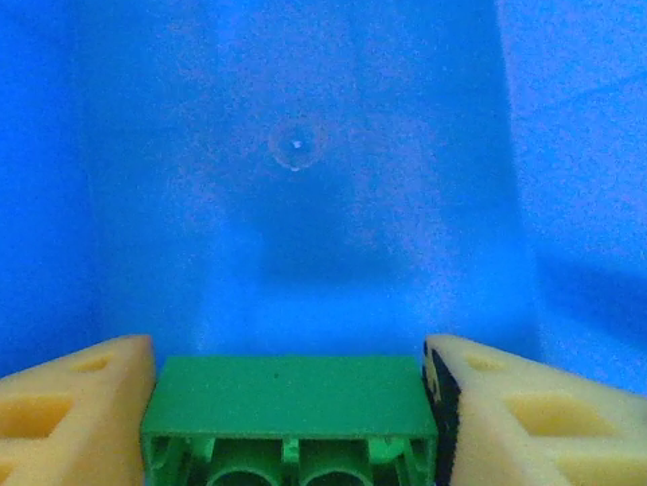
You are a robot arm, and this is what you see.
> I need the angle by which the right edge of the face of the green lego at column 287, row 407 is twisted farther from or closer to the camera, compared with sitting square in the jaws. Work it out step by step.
Normal (right, down, forward): [0.01, -0.87, -0.50]
Line between the fingertips: [1.00, -0.02, 0.07]
Result: 0°
